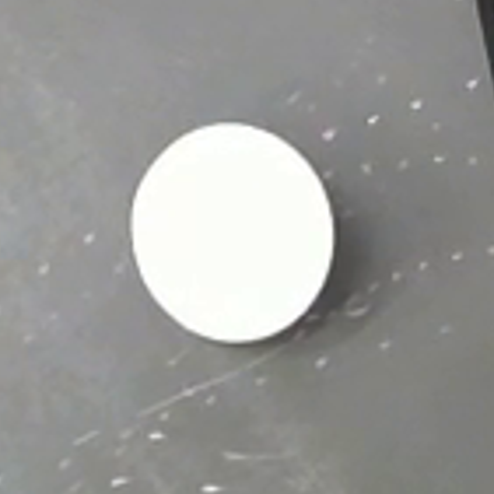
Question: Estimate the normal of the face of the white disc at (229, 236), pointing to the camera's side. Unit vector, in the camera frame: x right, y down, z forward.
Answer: (-0.36, 0.05, -0.93)

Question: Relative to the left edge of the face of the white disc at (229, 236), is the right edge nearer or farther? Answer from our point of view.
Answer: nearer

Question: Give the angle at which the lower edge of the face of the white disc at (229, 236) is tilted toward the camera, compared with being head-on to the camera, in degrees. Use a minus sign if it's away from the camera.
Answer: -2

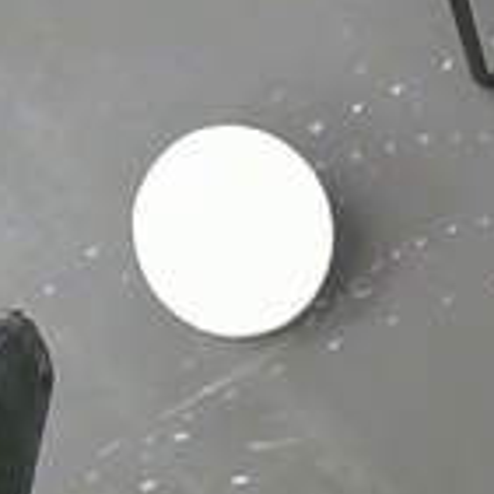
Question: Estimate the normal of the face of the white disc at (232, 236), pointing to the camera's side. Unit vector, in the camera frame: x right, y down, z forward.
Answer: (-0.35, 0.08, -0.94)

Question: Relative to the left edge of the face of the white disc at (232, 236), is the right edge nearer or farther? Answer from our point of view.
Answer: nearer

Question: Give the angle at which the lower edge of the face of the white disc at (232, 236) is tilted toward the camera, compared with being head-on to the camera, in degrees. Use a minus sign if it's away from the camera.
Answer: -4

